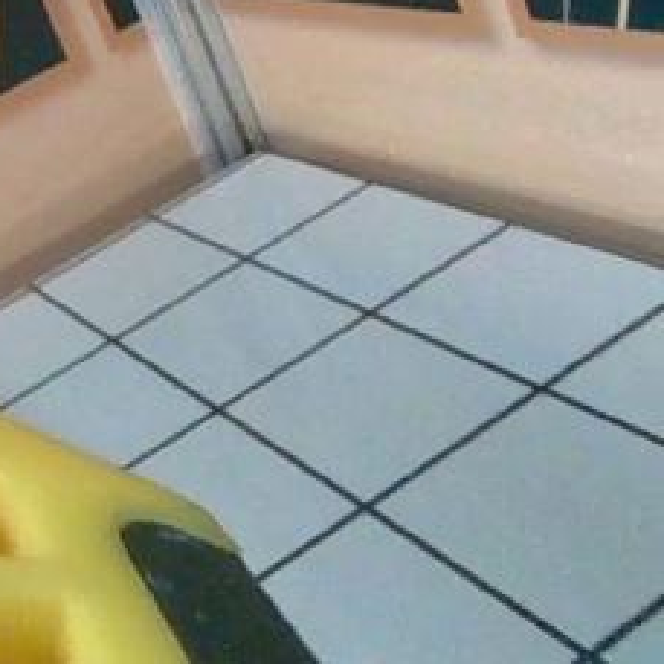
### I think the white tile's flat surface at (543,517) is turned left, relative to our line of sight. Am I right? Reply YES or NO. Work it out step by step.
Normal (right, down, forward): (-0.25, -0.80, -0.55)
Result: YES

